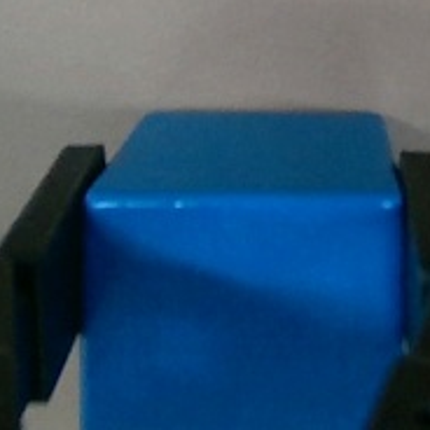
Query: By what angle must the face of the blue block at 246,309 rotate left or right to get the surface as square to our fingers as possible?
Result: turn it left by 1 degree
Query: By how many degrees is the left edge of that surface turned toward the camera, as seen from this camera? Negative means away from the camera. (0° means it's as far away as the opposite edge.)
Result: -3
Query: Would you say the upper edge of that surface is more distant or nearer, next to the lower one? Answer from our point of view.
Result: nearer
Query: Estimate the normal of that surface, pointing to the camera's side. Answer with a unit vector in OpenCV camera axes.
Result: [-0.08, 0.34, -0.94]
